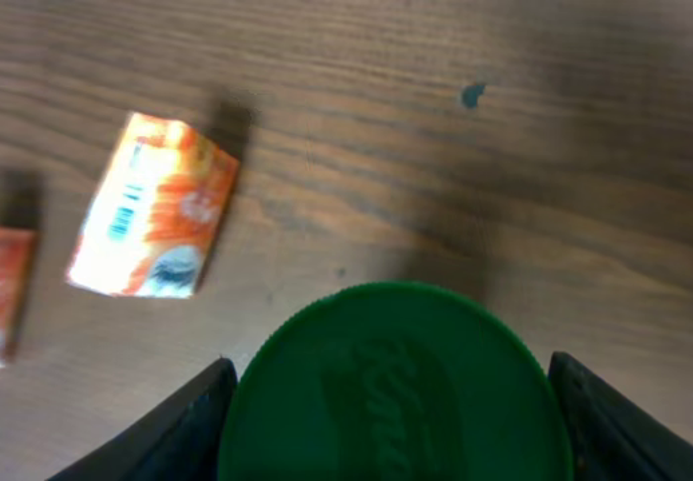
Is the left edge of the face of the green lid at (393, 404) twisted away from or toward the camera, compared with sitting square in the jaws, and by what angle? toward by 1 degree
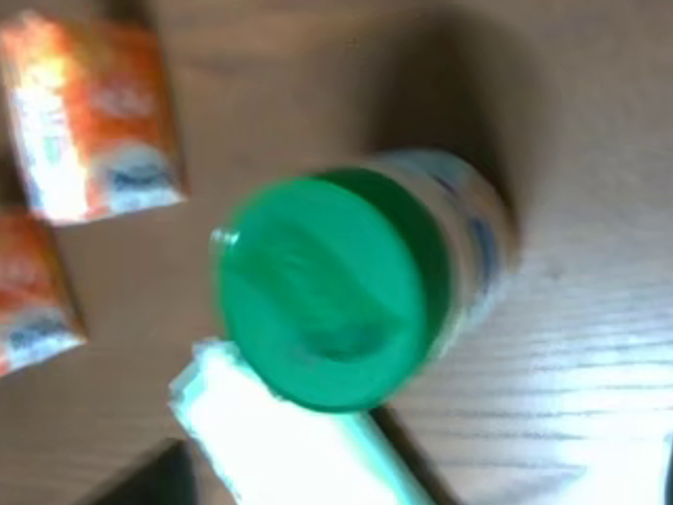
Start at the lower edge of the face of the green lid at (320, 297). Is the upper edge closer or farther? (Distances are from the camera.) closer
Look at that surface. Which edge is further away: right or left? left
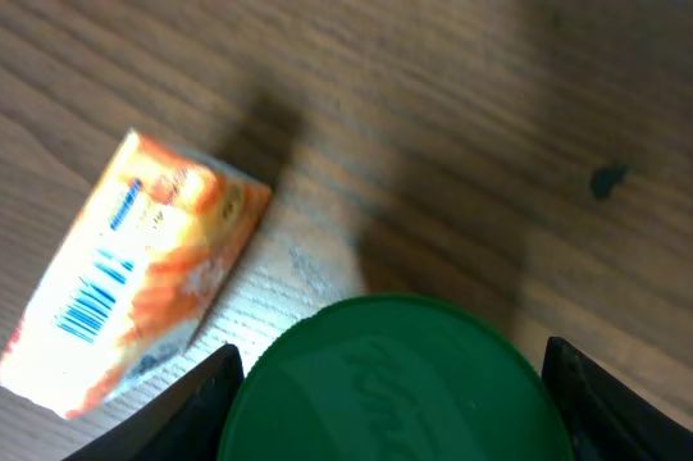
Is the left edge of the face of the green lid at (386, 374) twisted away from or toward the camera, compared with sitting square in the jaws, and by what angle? toward by 4 degrees
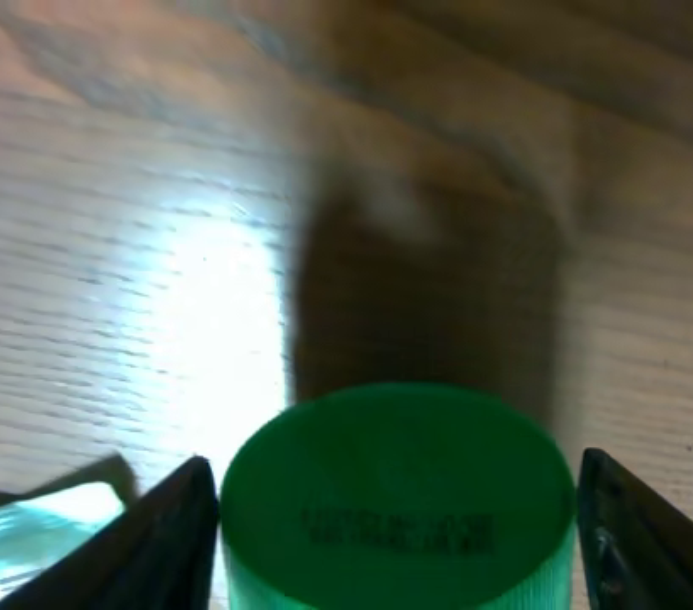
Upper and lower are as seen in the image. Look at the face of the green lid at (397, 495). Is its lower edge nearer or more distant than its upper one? nearer
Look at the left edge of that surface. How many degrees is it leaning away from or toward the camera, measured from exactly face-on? 0 degrees
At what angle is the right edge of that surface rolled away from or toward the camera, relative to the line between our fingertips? toward by 1 degree
